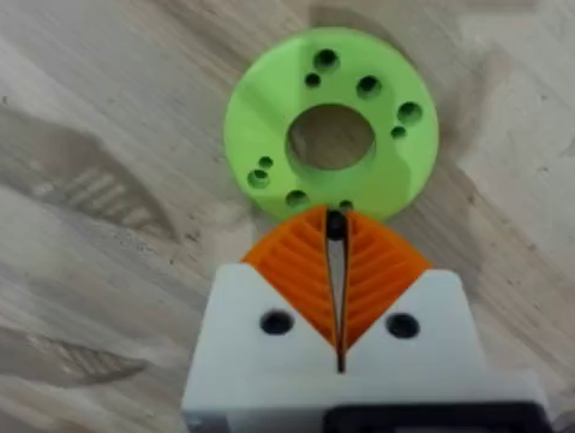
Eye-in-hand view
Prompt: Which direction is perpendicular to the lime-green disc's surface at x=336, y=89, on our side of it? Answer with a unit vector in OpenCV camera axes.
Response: x=-0.09, y=0.51, z=-0.86

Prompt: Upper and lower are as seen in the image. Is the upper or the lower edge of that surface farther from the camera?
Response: the lower edge

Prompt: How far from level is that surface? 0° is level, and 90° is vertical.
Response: 0°

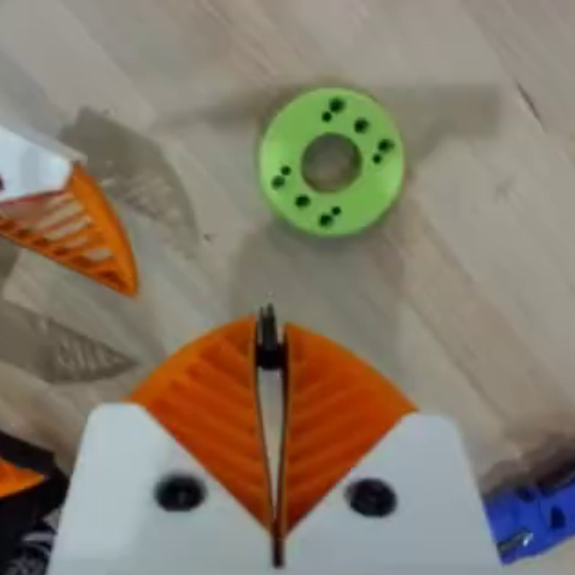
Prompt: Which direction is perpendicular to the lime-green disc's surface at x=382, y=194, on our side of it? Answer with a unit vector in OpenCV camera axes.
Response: x=0.04, y=0.27, z=-0.96

